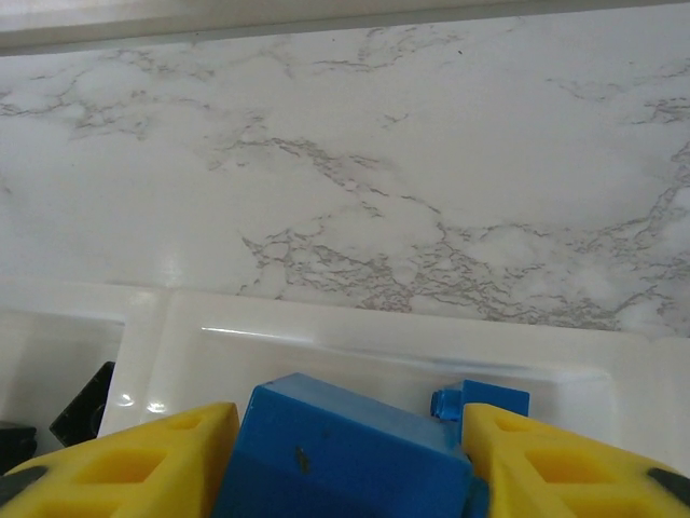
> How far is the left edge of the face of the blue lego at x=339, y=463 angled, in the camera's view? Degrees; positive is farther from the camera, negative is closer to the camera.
5
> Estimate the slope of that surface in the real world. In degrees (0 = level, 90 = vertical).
9 deg.
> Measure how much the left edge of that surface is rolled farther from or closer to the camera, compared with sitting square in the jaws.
Farther from the camera by 4 deg.
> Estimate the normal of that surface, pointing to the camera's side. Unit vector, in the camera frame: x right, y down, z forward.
[-0.07, -0.19, -0.98]
